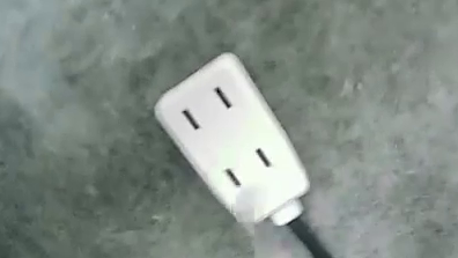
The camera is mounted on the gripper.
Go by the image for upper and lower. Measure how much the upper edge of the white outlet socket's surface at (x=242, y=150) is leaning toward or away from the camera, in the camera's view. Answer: 13° toward.
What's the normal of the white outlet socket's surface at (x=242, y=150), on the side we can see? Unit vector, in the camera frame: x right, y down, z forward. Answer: (-0.04, 0.19, -0.98)
